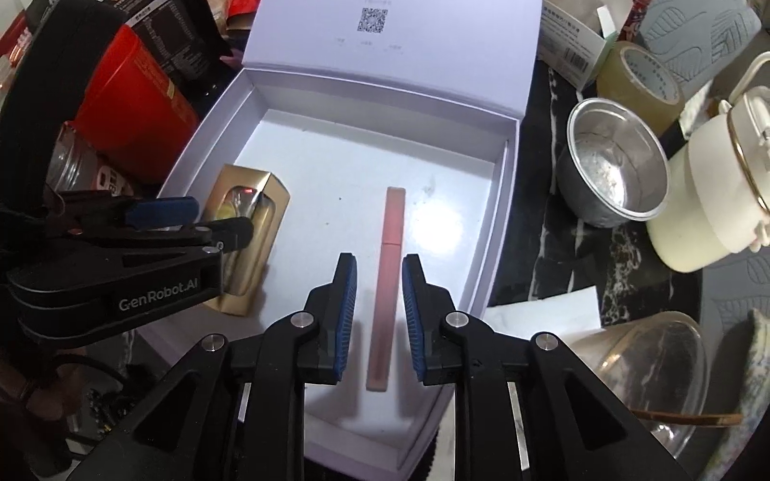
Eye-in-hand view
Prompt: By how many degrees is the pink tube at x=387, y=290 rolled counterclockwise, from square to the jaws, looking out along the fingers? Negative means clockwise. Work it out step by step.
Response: Ends: upper x=396, y=187; lower x=376, y=391
Axis, lower to upper (right, down, forward): [0.09, -0.95, 0.30]
Fingers: [-0.02, -0.44, 0.90]
Result: -8

